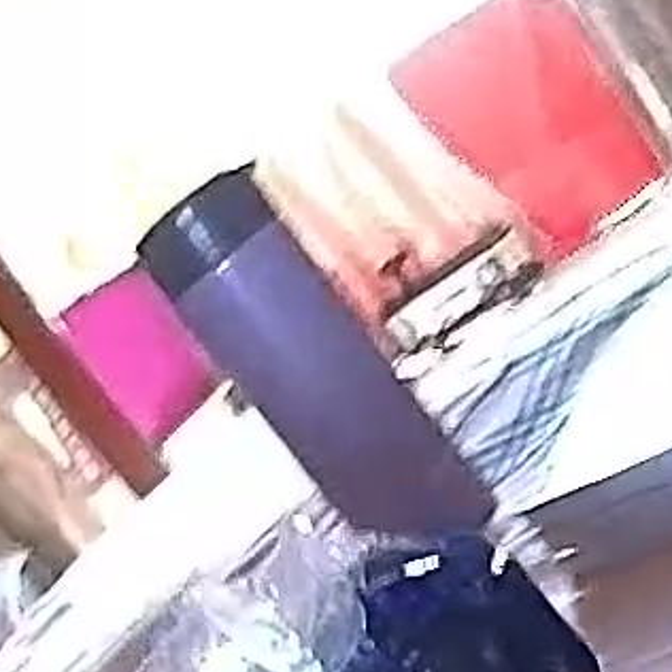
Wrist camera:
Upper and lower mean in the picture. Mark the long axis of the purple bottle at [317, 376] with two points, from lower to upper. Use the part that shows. [461, 550] and [179, 202]
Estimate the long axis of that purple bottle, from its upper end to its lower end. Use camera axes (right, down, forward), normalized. [0.63, 0.77, 0.10]
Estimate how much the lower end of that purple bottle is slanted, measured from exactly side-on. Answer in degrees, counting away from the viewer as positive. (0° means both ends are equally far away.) 6
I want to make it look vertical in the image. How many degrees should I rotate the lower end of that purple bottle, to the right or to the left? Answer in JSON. {"turn": "left", "degrees": 39}
